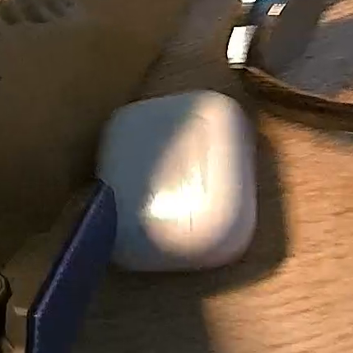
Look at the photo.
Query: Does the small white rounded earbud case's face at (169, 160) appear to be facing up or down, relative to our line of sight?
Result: up
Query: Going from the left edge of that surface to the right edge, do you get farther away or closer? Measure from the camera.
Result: closer
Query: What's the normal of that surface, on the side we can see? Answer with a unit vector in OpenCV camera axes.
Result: (-0.28, -0.47, -0.84)
